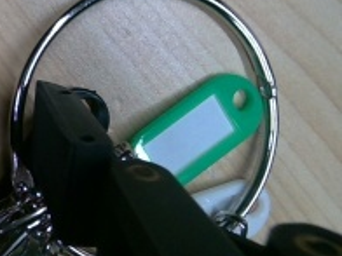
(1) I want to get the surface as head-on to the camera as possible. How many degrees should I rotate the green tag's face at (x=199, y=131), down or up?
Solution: turn it 10° up
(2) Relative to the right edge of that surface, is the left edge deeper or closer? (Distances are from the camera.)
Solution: closer
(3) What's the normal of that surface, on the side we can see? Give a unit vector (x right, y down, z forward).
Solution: x=0.55, y=0.13, z=-0.83
